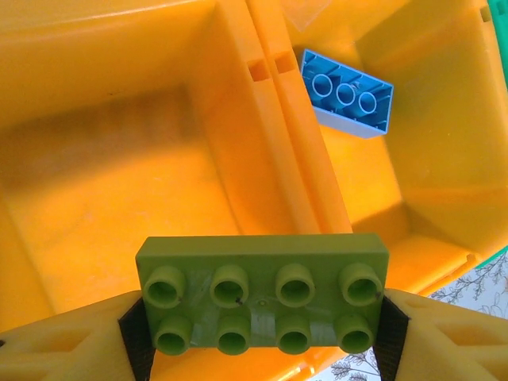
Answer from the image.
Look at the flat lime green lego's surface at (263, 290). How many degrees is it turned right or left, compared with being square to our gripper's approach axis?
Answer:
0 deg
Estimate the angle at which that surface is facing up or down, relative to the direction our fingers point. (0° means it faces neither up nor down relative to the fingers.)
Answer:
8 deg up
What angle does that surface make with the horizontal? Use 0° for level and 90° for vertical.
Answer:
27 deg
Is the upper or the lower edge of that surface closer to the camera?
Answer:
Upper
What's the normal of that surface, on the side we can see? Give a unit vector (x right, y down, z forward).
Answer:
[-0.02, 0.31, -0.95]
